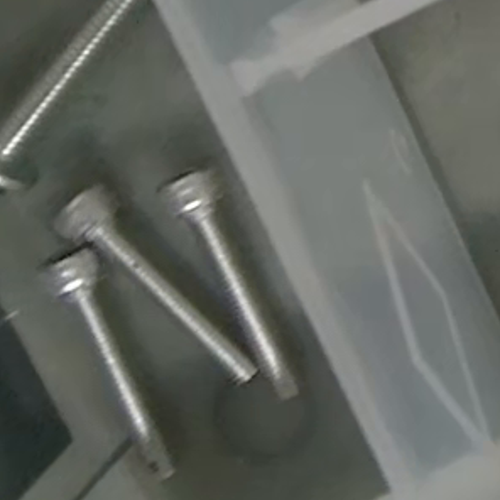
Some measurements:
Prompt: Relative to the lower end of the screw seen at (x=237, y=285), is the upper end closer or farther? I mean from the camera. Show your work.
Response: Ends: upper (x=183, y=174); lower (x=291, y=398)
Axis, lower to upper (right, down, forward): (-0.45, -0.87, -0.21)
Result: Closer.

